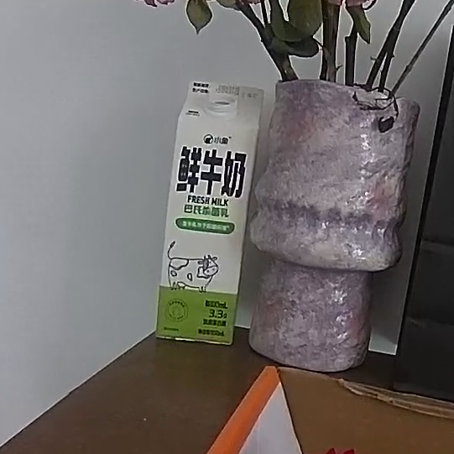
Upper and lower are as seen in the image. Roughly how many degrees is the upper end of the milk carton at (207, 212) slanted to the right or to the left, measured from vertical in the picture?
to the right by 5°
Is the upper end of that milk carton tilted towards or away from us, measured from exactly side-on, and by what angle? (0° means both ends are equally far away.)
towards us by 6°
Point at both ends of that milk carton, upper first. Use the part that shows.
(220, 84) and (199, 341)
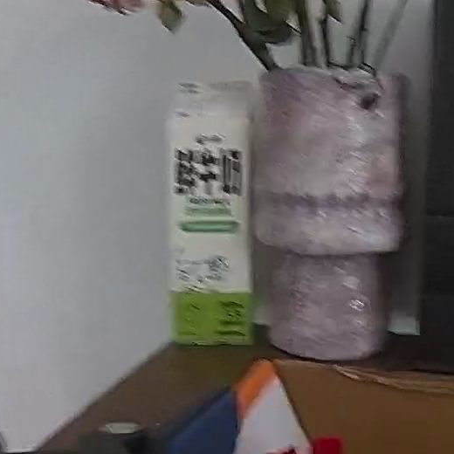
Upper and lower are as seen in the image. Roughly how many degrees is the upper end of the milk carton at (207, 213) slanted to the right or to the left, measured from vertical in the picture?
to the left by 2°
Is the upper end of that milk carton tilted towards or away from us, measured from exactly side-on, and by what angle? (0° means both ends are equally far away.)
towards us by 6°
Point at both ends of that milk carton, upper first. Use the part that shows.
(206, 81) and (214, 344)
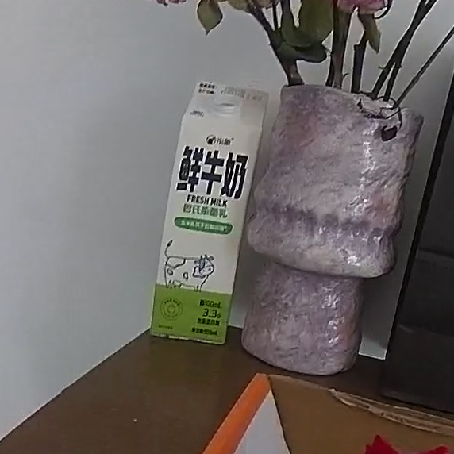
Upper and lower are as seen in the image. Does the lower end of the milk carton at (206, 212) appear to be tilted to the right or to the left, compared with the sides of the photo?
to the left
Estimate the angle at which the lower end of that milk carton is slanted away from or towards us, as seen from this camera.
away from us by 7°
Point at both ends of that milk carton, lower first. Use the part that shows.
(188, 339) and (230, 86)
